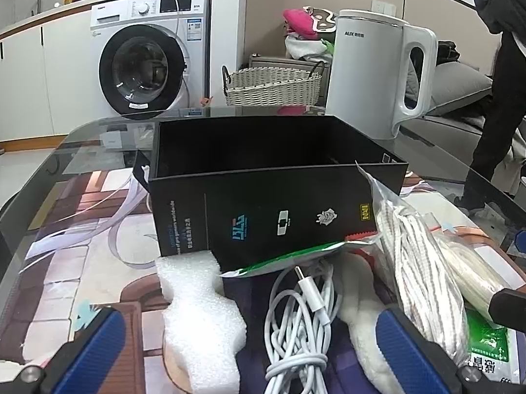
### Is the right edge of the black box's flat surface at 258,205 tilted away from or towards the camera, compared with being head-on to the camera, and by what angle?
18 degrees away

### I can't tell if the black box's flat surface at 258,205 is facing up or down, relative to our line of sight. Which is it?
down

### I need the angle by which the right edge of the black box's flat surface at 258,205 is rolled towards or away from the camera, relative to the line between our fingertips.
14 degrees away

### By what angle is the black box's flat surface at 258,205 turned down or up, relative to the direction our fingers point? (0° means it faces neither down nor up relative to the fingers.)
19 degrees down

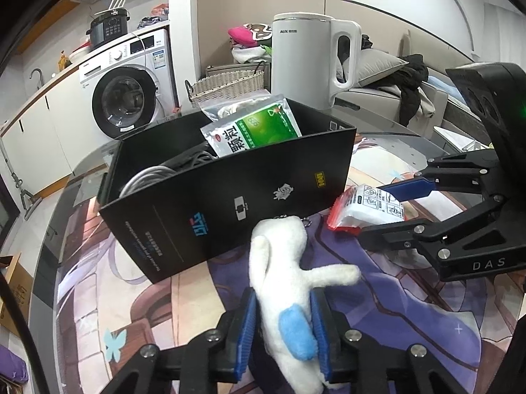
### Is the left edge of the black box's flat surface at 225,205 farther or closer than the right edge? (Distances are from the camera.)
closer

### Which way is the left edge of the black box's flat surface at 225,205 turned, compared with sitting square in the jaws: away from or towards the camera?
towards

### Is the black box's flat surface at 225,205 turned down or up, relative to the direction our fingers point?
down

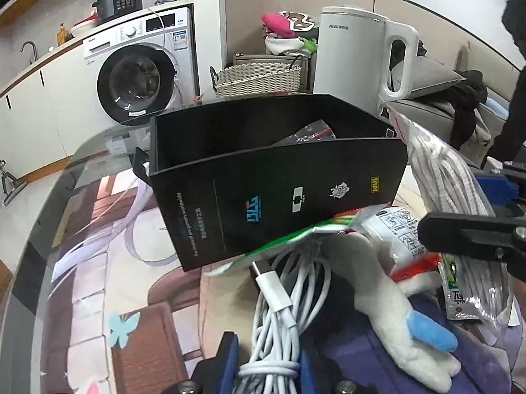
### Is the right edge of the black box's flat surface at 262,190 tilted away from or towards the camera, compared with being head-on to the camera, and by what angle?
23 degrees away

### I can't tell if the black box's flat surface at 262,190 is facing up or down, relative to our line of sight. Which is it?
down

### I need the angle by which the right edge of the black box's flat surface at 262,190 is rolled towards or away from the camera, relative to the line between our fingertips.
20 degrees away

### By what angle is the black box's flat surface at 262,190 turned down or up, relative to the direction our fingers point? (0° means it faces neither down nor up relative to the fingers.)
36 degrees down

